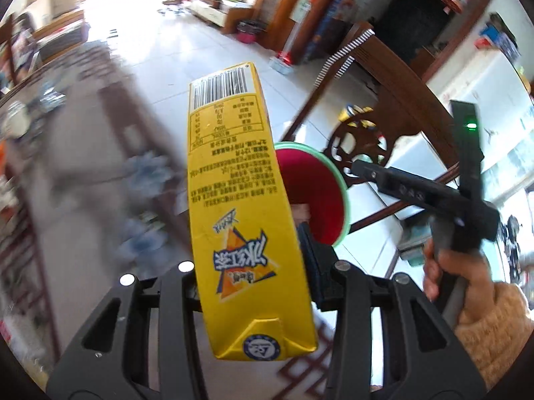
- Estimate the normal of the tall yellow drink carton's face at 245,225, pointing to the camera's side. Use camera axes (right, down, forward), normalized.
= [-0.11, -0.25, -0.96]
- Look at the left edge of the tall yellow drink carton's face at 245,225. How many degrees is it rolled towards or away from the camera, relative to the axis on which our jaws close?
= 7 deg away
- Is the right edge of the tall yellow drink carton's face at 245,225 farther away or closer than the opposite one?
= closer
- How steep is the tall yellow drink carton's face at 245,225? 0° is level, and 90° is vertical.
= 27 deg
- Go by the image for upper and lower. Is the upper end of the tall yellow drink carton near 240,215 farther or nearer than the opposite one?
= farther
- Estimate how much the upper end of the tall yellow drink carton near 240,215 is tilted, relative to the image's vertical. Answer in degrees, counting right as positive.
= -8
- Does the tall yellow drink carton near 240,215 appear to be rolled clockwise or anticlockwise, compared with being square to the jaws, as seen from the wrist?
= anticlockwise
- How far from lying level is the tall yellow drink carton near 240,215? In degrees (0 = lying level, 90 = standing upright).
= 4 deg
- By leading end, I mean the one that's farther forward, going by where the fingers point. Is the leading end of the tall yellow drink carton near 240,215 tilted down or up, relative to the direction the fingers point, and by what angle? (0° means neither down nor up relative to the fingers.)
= 52 deg up
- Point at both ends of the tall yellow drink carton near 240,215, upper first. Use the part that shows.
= 225,63 and 266,363
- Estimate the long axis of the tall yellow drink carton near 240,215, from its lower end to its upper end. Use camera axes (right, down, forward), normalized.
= [-0.17, -0.95, 0.27]
